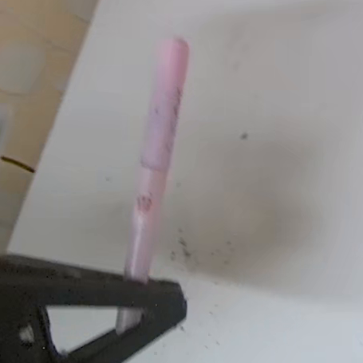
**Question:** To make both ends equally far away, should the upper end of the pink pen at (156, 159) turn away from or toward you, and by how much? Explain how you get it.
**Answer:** Ends: upper (176, 37); lower (136, 280)
Axis, lower to upper (right, down, forward): x=0.17, y=-0.98, z=-0.05
Result: turn it 1 deg away from me

